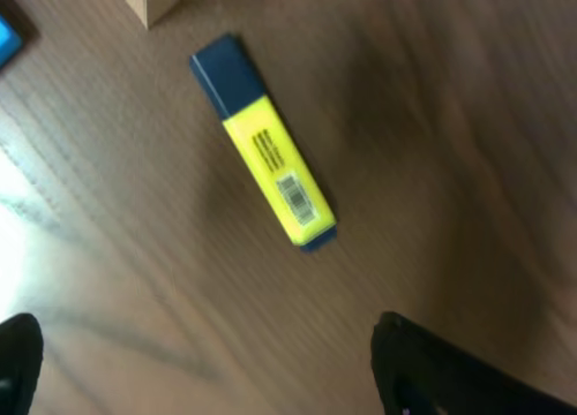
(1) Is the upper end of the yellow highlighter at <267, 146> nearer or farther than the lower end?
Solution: nearer
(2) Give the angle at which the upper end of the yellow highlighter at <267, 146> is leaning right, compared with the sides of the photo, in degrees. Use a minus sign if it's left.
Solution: -29
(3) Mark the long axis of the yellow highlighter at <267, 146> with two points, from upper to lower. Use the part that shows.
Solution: <211, 44> and <321, 245>
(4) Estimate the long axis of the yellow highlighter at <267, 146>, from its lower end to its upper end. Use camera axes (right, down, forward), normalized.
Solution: [-0.45, -0.82, -0.36]
